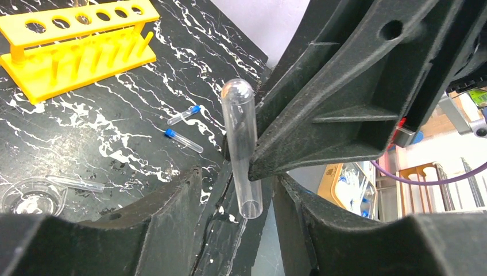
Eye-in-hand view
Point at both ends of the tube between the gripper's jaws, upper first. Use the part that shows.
(235, 78) and (250, 219)
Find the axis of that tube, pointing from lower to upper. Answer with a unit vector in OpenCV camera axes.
[-0.08, -0.80, -0.59]
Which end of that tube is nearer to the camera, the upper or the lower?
upper
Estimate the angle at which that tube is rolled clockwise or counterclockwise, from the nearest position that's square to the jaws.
6 degrees CCW
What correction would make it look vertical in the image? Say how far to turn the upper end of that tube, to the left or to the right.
turn it 6 degrees right
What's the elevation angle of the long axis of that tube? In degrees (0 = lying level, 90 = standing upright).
39 degrees
